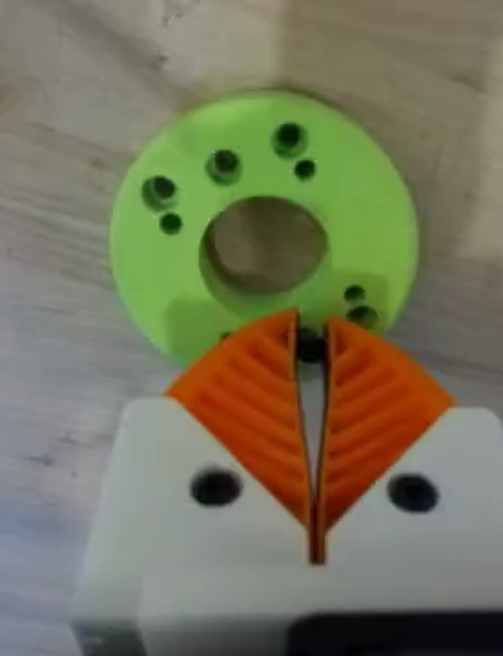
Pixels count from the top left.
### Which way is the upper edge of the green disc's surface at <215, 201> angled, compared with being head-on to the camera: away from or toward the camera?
toward the camera

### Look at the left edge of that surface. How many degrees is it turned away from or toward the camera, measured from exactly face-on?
away from the camera by 4 degrees

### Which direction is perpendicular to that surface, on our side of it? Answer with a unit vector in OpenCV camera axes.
x=-0.01, y=0.43, z=-0.90

